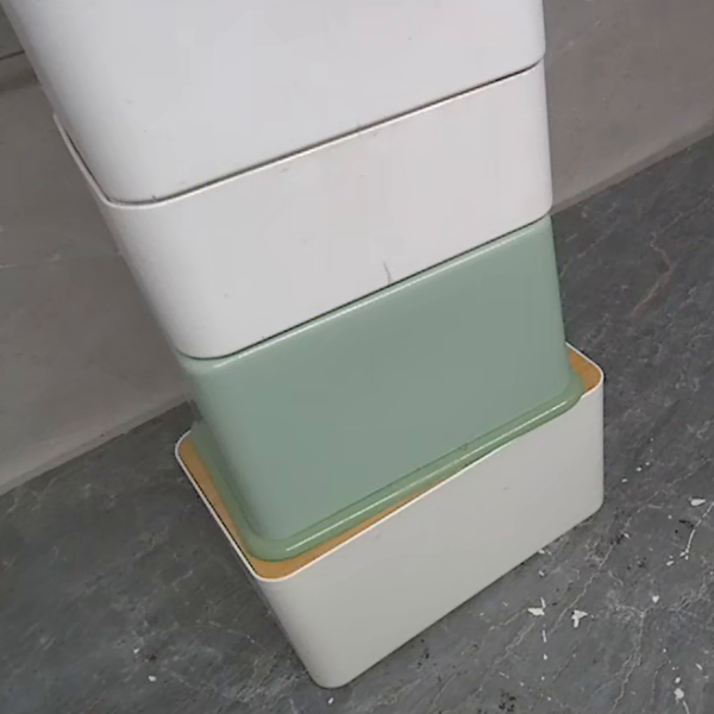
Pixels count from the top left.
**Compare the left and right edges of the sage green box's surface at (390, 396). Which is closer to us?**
Left

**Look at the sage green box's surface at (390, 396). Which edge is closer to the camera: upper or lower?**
Upper

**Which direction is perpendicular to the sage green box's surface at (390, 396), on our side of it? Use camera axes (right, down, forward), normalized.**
[0.39, 0.44, -0.81]

